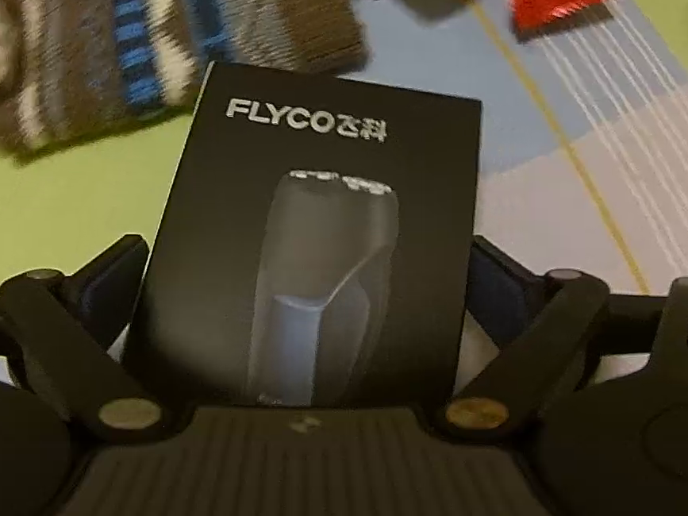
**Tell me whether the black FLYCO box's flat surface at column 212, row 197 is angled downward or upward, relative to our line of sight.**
up

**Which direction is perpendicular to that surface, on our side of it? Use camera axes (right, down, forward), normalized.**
[0.03, -0.27, -0.96]

